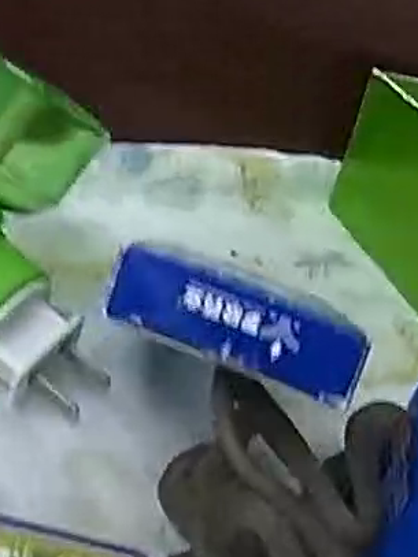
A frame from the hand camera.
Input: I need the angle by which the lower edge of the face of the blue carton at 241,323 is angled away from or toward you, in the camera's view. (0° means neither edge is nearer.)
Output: 3 degrees away
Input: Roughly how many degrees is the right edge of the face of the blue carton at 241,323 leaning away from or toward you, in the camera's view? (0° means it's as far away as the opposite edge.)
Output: 2 degrees away
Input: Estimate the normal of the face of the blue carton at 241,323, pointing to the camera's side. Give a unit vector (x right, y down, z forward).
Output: [-0.01, -0.01, -1.00]
